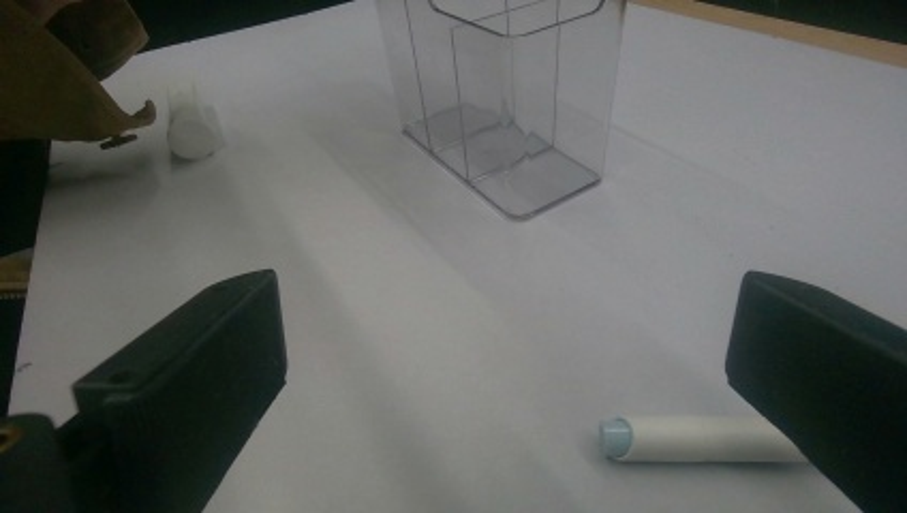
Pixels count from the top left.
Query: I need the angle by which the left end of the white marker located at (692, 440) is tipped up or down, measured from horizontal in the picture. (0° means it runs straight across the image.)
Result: up by 1 degree
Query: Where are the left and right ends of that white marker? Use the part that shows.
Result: (599, 438) and (801, 441)
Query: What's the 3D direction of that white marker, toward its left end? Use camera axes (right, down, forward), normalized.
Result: (-1.00, 0.02, 0.09)
